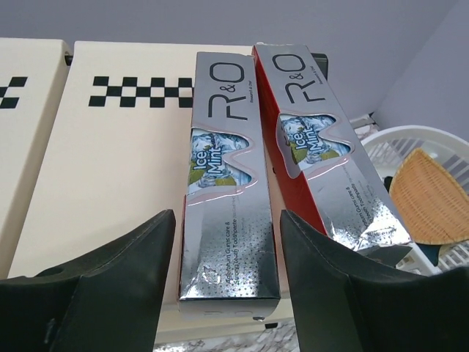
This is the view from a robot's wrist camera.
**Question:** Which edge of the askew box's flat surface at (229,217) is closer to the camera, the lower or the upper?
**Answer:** the lower edge

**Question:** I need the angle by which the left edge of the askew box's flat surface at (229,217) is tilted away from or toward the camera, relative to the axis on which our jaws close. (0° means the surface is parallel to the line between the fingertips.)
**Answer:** toward the camera by 7°

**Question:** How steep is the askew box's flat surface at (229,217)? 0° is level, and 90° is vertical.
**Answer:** 6°

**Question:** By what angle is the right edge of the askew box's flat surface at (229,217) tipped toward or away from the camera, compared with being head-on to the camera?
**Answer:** away from the camera by 6°

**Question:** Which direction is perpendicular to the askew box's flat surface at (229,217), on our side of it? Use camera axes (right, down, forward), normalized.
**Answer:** x=0.10, y=-0.61, z=-0.79

